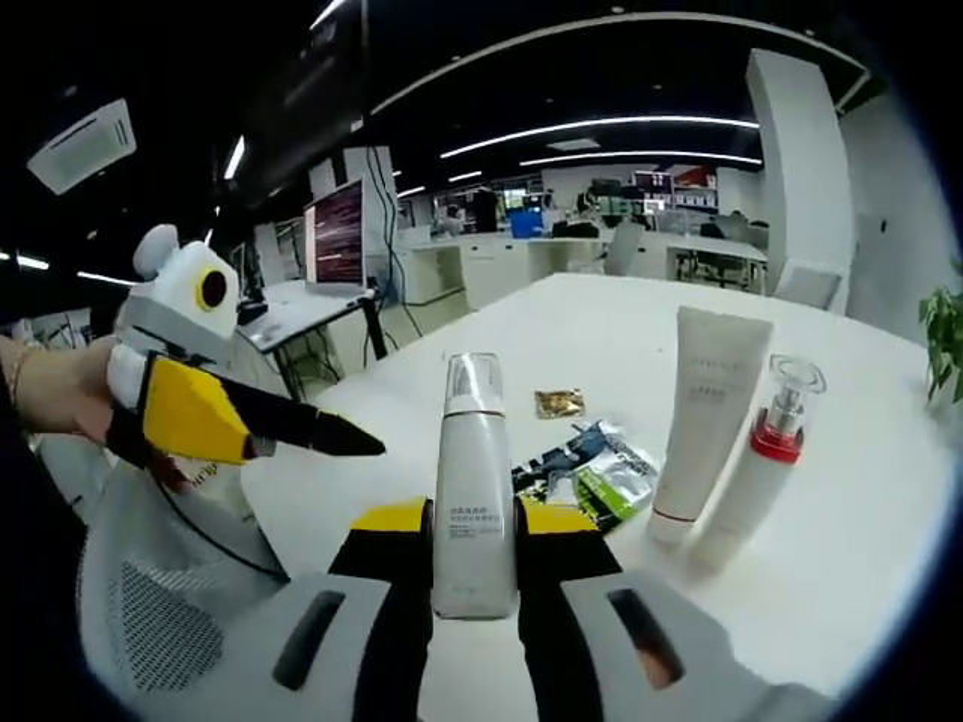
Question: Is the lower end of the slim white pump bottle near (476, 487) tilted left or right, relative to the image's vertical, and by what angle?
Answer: right by 1°

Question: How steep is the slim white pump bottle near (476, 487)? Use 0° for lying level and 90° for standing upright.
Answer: 16°

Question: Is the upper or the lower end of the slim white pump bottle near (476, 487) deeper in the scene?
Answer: upper

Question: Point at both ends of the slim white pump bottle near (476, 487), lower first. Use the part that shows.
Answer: (478, 620) and (474, 352)

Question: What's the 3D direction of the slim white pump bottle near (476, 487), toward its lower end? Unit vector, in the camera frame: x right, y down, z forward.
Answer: x=0.02, y=0.67, z=-0.74

